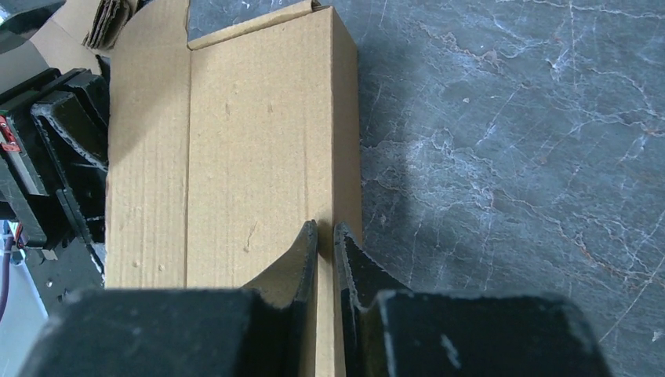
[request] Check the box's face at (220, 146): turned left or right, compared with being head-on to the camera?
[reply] left
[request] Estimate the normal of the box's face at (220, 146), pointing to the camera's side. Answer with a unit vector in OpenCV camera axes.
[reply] (-0.37, -0.06, -0.93)
